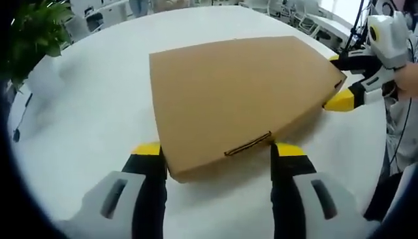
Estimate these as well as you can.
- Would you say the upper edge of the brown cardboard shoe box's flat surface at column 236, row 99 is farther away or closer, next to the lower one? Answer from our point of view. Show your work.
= Normal (right, down, forward): x=0.02, y=-0.52, z=-0.86
Result: farther away
